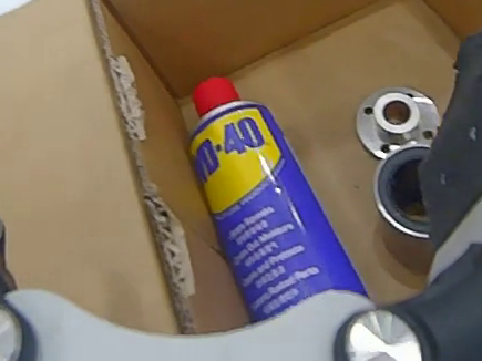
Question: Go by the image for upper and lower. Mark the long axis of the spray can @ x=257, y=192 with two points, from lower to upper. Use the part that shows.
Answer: x=314, y=321 and x=206, y=80

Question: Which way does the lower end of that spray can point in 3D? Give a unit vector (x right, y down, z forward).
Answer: x=0.37, y=0.82, z=-0.43

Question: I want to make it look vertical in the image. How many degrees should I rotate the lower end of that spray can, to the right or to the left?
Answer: Turn it to the left by 24 deg.

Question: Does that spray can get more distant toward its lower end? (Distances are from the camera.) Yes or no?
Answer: No.

